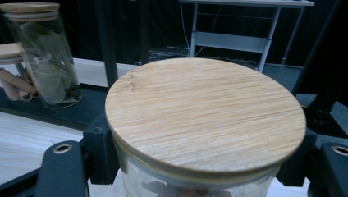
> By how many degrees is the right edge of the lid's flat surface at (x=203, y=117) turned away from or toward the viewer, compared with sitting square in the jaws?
2° away from the viewer
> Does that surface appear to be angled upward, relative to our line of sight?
yes
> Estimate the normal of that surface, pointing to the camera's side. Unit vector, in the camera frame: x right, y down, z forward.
x=0.04, y=-0.80, z=-0.60
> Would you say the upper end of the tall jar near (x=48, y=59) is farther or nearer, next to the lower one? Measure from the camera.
nearer
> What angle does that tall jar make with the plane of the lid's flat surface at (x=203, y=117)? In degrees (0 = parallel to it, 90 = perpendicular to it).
85°
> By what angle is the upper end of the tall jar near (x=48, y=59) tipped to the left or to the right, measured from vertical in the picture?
17° to the left
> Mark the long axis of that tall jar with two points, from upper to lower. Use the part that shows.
(x=30, y=2) and (x=63, y=107)
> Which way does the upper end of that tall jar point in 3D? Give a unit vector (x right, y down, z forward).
x=0.07, y=-0.85, z=-0.52
